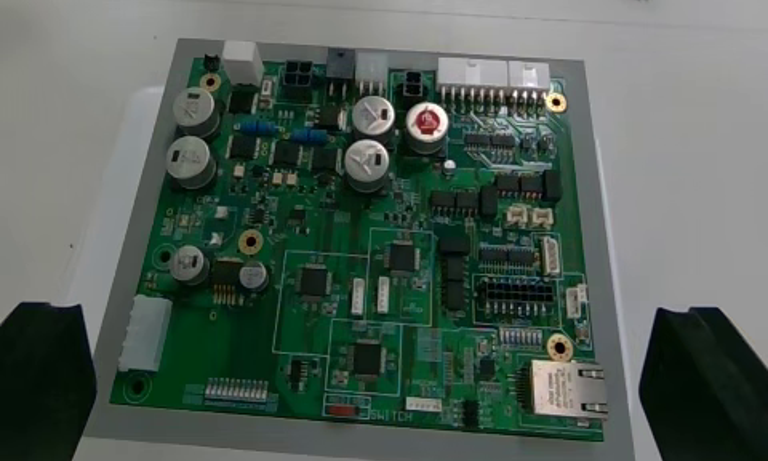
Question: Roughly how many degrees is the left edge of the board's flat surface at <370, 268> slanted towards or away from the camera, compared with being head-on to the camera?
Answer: 1 deg away from the camera

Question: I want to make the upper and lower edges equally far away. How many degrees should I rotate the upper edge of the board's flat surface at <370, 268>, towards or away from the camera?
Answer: turn it 10 deg towards the camera

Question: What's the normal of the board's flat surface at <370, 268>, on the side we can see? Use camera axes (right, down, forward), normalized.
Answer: [0.00, -0.22, -0.97]

